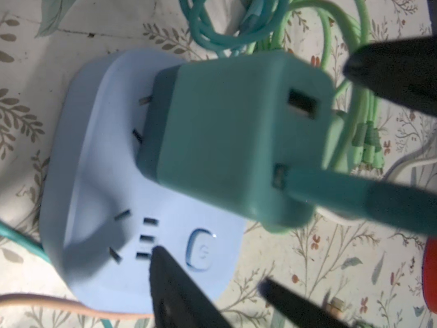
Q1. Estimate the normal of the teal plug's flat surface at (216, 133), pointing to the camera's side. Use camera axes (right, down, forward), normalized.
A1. [-0.61, -0.15, -0.77]

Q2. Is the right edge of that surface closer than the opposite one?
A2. yes

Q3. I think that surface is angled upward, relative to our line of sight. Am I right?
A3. yes

